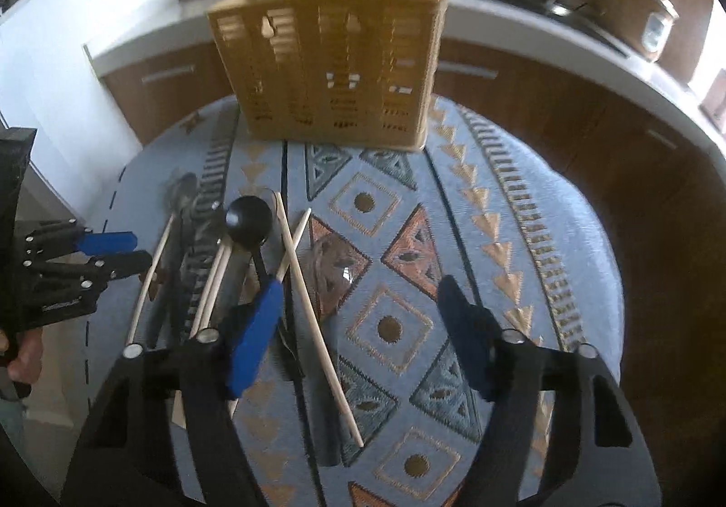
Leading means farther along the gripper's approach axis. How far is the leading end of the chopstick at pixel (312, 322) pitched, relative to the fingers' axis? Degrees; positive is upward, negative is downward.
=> 44
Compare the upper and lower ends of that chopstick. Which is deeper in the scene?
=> Upper
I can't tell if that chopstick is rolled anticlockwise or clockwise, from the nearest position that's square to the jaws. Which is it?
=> Anticlockwise
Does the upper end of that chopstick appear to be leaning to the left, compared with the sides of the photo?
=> Yes
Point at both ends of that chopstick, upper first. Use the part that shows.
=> (276, 192) and (361, 447)
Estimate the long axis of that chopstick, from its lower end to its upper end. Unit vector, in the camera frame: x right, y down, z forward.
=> x=-0.35, y=-0.87, z=0.36
